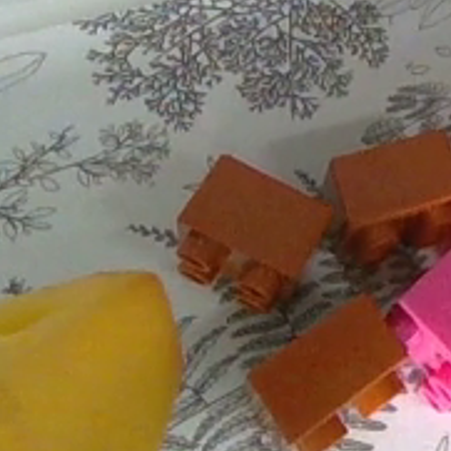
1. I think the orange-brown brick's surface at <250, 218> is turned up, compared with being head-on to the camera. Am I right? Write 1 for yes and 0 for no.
1
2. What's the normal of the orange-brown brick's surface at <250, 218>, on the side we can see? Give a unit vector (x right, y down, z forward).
[-0.02, -0.28, -0.96]
